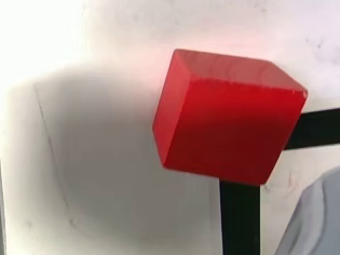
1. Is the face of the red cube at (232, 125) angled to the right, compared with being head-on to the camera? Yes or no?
Yes
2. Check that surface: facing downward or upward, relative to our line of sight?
Down
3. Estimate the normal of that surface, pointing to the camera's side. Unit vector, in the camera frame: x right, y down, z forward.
(0.14, 0.39, -0.91)
